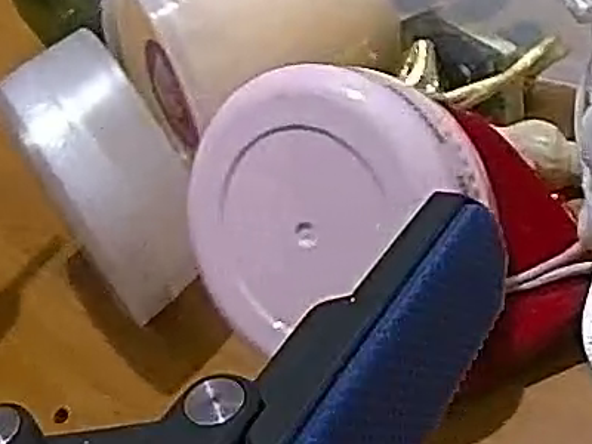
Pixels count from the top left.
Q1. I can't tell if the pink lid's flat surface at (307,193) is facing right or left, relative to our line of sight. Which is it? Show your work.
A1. Normal (right, down, forward): (-0.49, 0.10, -0.87)
Result: Left.

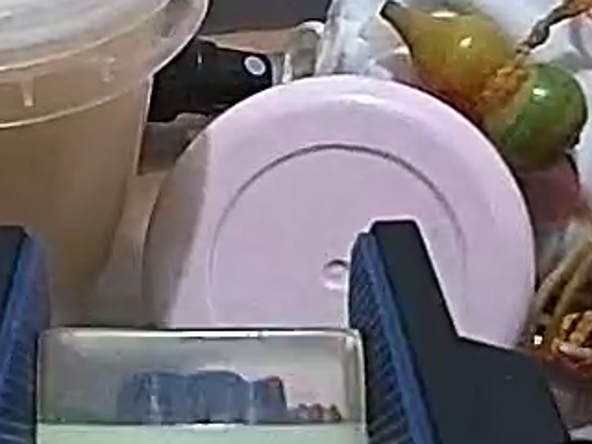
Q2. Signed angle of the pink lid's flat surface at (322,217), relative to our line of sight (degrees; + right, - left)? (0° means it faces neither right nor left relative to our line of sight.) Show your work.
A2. Normal (right, down, forward): (-0.05, 0.01, -1.00)
Result: -1

